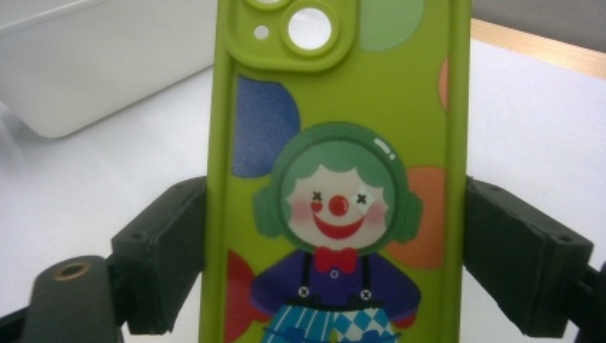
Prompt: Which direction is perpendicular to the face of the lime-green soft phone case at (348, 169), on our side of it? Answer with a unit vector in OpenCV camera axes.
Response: (-0.01, -0.05, -1.00)

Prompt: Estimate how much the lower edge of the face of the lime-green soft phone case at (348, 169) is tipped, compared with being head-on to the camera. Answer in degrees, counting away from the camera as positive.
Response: -3

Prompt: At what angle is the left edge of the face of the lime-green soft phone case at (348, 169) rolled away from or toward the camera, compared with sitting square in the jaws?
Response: 1 degree away.

